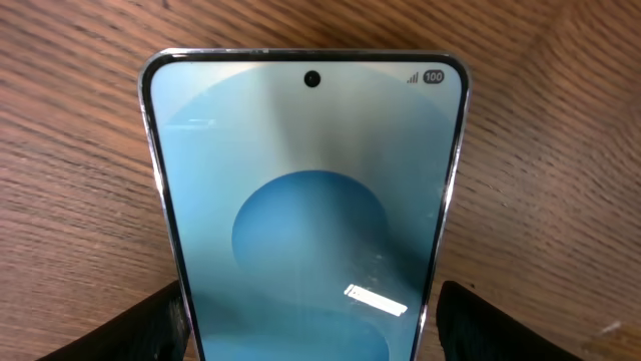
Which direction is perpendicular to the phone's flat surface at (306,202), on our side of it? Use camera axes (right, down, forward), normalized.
(0.05, 0.39, -0.92)
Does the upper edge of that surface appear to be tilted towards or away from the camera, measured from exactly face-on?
Towards
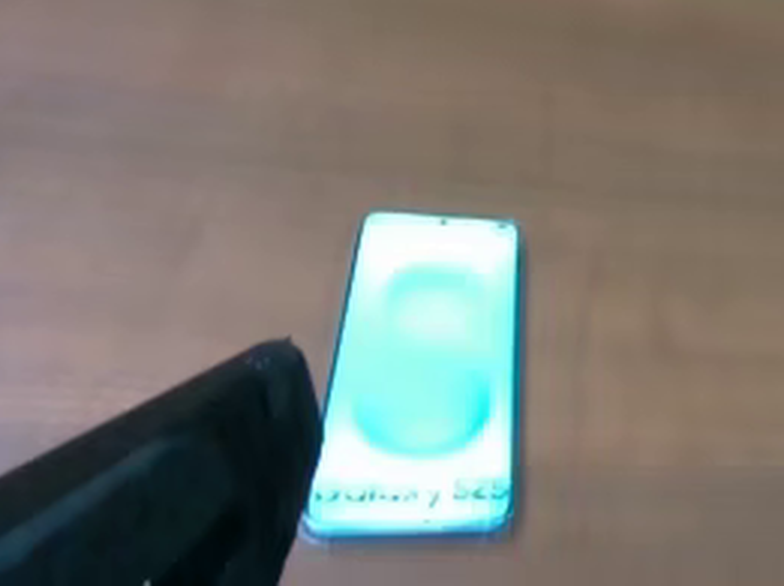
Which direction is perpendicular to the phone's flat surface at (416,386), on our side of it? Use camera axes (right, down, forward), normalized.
(0.04, -0.64, -0.76)
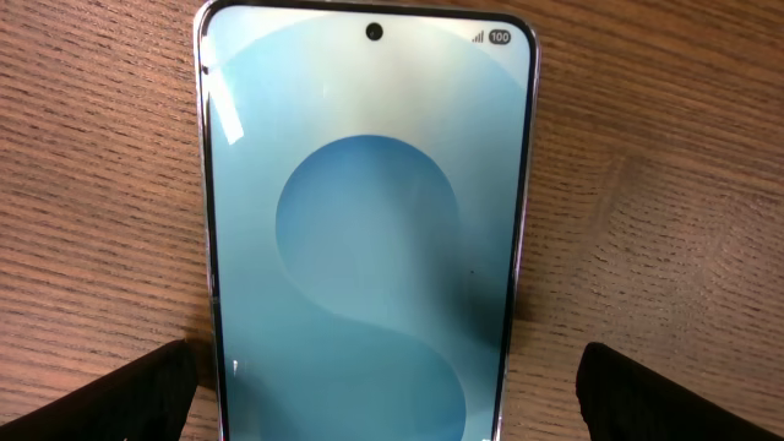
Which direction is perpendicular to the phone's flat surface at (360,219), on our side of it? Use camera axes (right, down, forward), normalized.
(0.11, 0.23, -0.97)
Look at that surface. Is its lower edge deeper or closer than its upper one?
Deeper
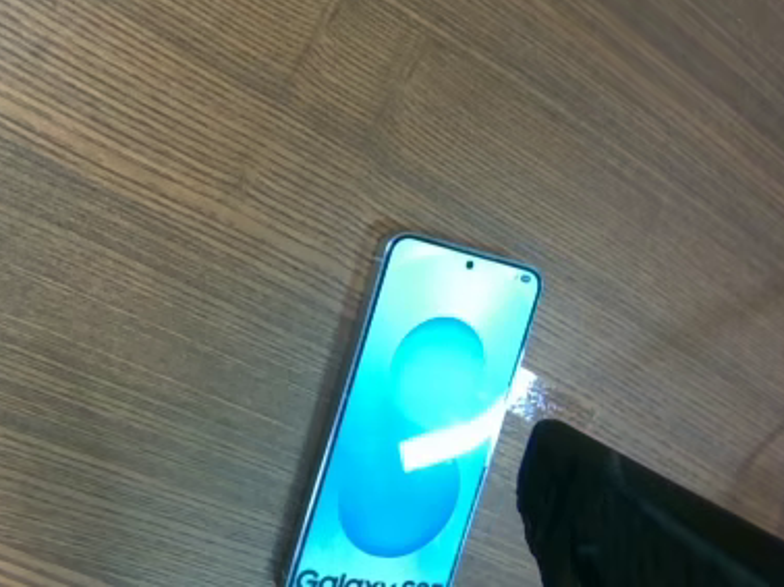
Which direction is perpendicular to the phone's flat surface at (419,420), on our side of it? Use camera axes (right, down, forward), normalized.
(0.48, 0.21, -0.85)
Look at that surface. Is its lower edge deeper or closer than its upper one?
Deeper
